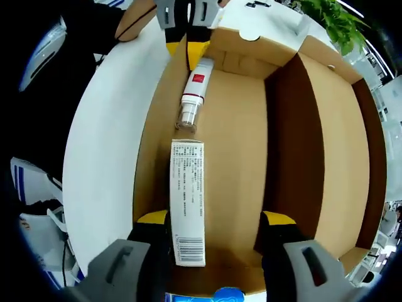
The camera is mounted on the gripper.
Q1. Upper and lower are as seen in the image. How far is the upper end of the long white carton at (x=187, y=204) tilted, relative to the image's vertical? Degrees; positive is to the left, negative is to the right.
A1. 1

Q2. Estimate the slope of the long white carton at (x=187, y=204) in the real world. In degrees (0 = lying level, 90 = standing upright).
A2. 3 degrees

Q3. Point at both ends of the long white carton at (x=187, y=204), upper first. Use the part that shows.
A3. (x=188, y=139) and (x=189, y=266)

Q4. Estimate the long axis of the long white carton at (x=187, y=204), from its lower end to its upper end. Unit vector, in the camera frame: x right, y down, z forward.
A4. (0.01, -0.97, 0.24)

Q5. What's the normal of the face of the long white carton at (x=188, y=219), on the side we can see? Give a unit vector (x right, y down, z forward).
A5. (0.00, -0.25, -0.97)

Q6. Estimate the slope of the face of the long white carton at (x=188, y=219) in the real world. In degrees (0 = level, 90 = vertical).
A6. 4 degrees

